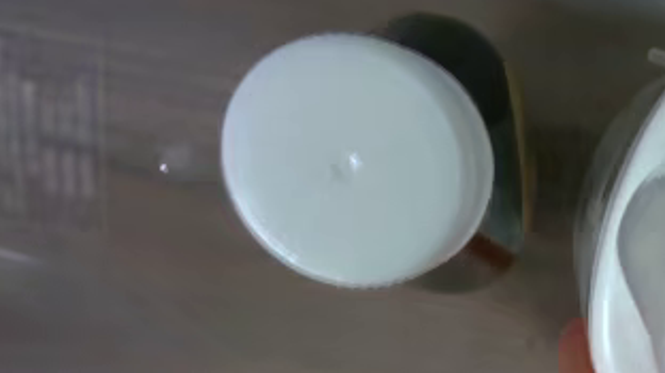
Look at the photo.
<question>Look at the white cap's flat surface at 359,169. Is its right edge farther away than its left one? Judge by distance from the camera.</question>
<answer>No</answer>
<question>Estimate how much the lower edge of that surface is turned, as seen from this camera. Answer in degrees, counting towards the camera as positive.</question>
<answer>-3</answer>
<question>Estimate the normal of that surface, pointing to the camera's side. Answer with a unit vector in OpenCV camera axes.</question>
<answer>x=-0.32, y=0.07, z=-0.94</answer>
